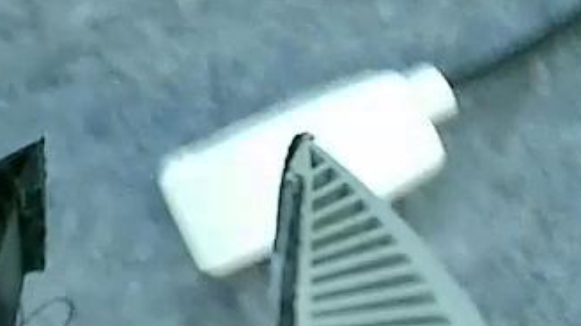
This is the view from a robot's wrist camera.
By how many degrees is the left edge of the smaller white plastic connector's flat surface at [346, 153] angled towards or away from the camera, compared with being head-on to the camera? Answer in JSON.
{"direction": "away", "degrees": 4}
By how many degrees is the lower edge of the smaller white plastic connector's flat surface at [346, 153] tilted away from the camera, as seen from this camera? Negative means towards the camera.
8
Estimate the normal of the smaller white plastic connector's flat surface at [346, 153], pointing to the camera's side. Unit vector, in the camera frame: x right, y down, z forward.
(-0.14, 0.14, -0.98)
